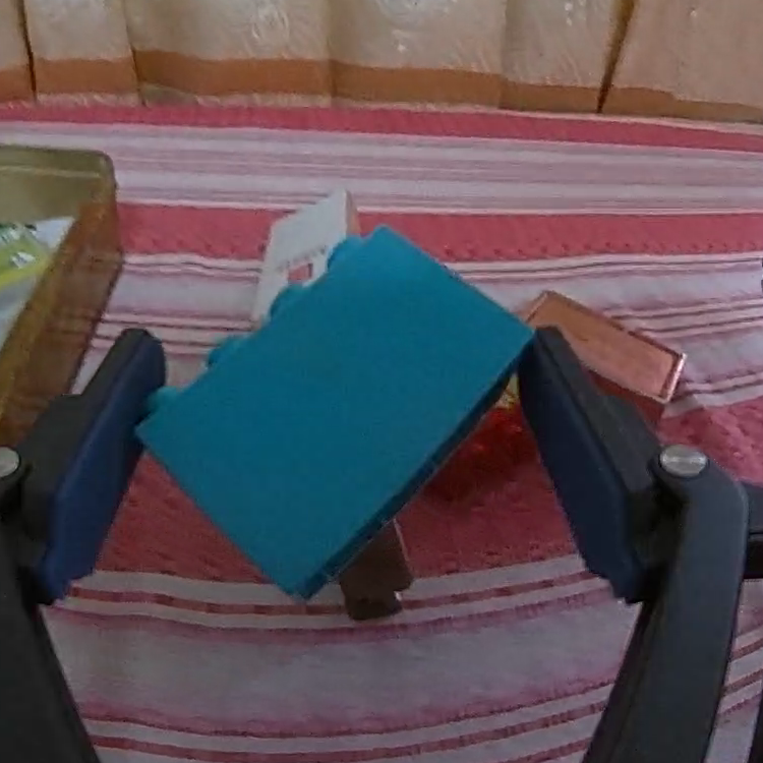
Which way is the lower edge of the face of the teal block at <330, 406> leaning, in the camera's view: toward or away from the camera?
Toward.
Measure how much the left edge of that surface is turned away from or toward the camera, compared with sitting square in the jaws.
1 deg away.
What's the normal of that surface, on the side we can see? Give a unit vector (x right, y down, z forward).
x=0.06, y=-0.40, z=-0.91
